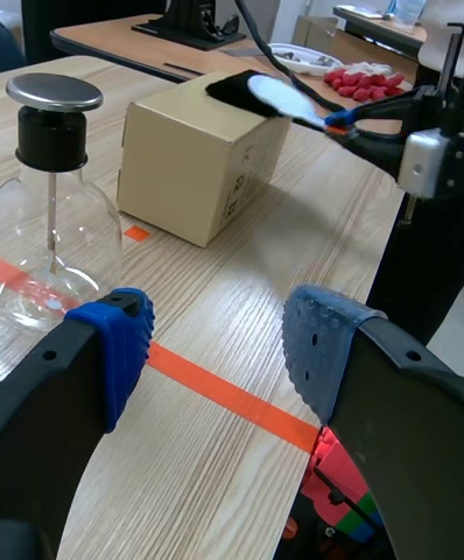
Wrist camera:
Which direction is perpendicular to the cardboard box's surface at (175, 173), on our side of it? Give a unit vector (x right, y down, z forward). (-0.37, 0.50, -0.78)
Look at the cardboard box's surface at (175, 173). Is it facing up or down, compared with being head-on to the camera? down
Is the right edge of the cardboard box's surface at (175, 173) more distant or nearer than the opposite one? nearer
